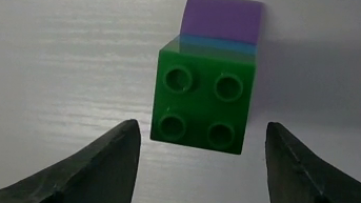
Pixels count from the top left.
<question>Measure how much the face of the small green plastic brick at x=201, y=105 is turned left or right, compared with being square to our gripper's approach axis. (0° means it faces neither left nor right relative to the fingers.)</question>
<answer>6° left</answer>
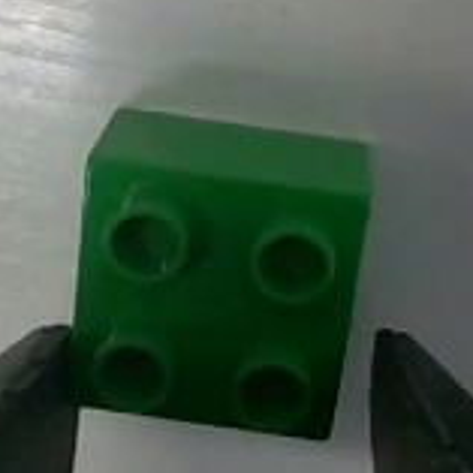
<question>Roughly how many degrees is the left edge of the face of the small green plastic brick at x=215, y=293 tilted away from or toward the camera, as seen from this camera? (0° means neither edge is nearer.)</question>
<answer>7° away</answer>
